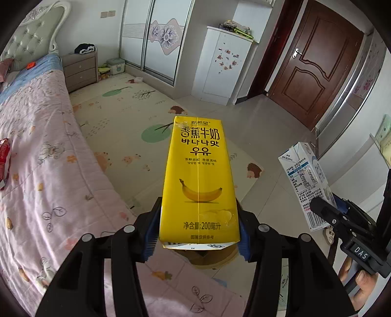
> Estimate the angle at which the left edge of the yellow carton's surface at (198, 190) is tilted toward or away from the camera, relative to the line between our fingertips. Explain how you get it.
Normal (right, down, forward): [0.06, -0.65, -0.75]
Line between the fingertips: [1.00, 0.01, 0.01]
Result: 3 degrees toward the camera.
